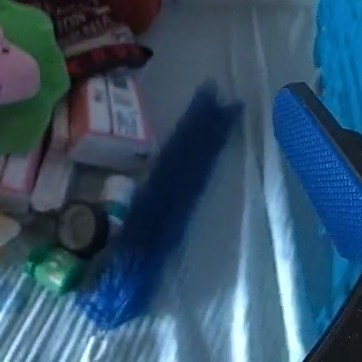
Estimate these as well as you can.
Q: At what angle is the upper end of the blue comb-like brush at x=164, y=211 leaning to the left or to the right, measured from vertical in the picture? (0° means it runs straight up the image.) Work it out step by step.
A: Ends: upper x=219, y=87; lower x=99, y=327
Result: 27 deg right
